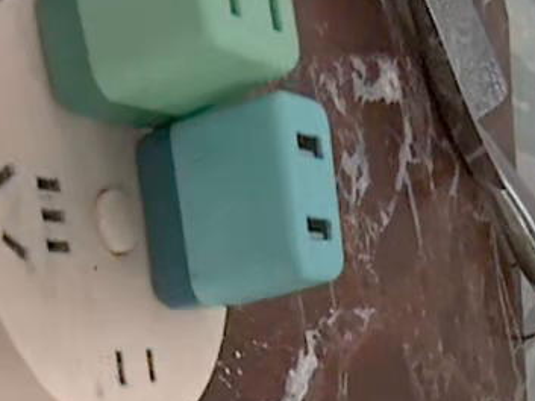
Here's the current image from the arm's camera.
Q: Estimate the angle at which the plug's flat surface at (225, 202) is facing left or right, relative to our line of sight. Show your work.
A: Normal (right, down, forward): (-0.51, -0.03, -0.86)
Result: left by 33 degrees
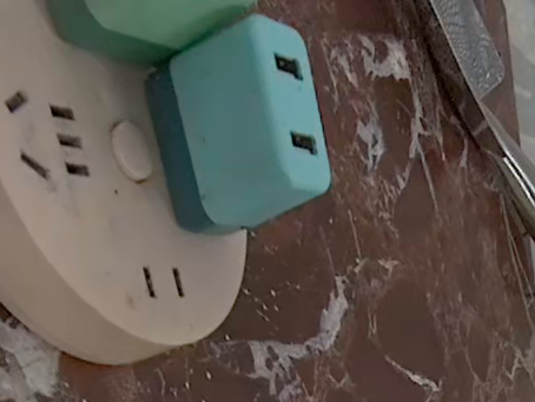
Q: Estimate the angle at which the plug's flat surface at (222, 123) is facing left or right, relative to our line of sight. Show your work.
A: Normal (right, down, forward): (-0.58, -0.01, -0.81)
Result: left by 38 degrees
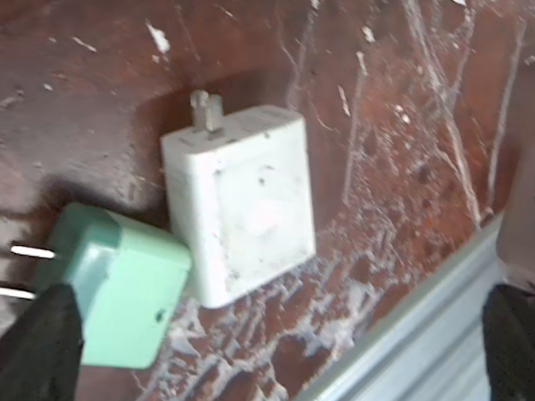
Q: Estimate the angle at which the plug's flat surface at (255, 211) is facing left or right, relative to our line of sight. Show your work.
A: Normal (right, down, forward): (0.57, 0.29, -0.77)
Result: right by 35 degrees
